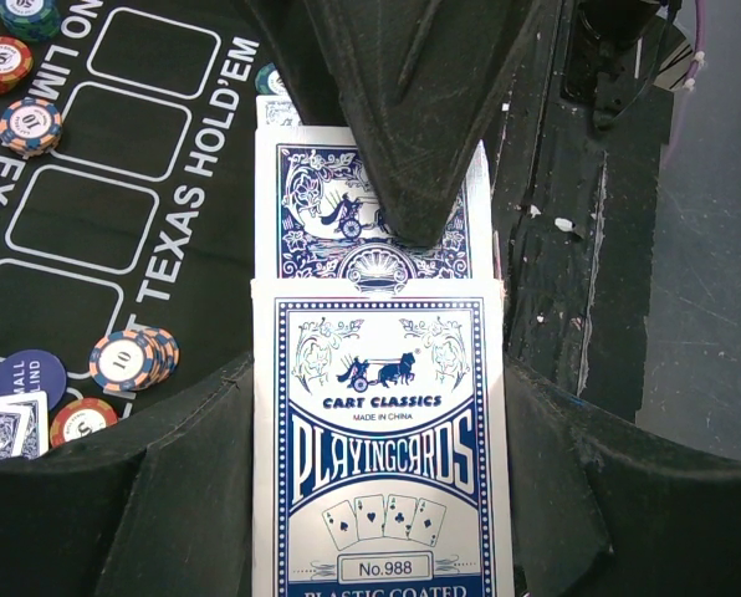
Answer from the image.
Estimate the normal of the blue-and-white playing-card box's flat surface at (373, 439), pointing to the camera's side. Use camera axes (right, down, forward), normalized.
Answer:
(0.04, -0.23, -0.97)
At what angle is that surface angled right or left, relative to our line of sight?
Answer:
3 degrees right
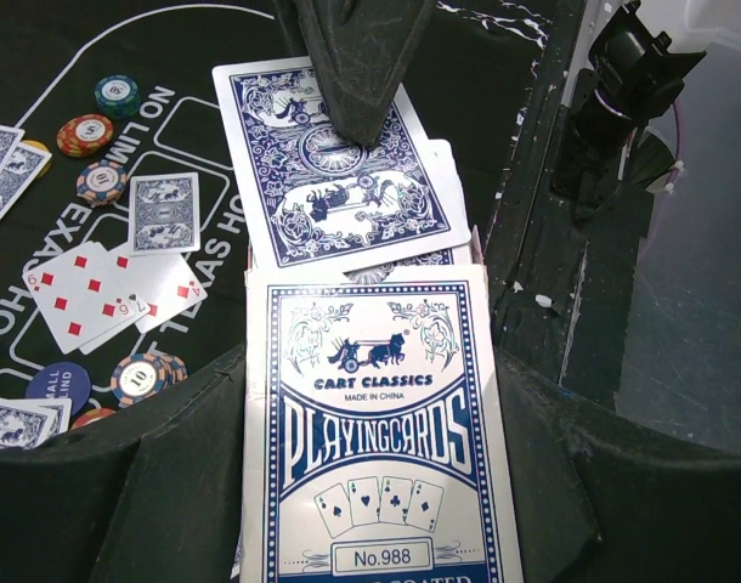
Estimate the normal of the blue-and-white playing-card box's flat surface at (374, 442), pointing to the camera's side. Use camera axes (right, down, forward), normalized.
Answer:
(0.04, -0.39, -0.92)
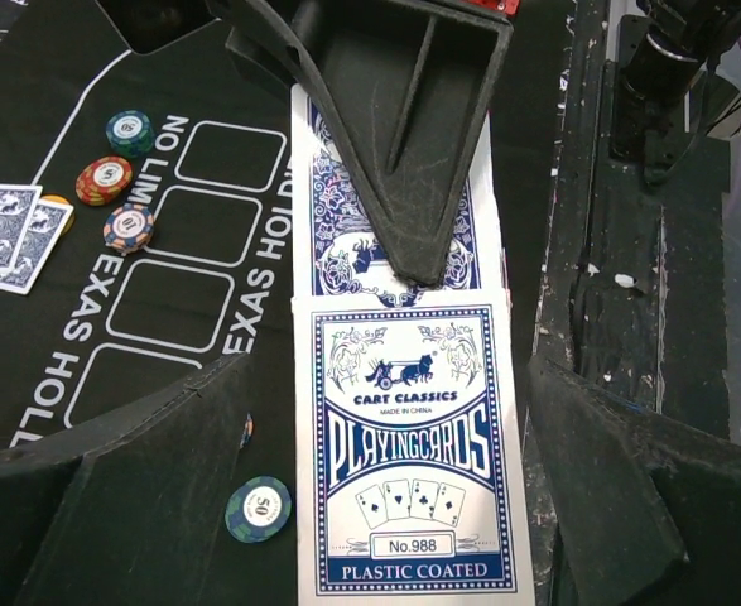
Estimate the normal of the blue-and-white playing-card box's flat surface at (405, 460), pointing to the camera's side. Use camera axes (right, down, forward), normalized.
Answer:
(-0.12, -0.24, -0.96)
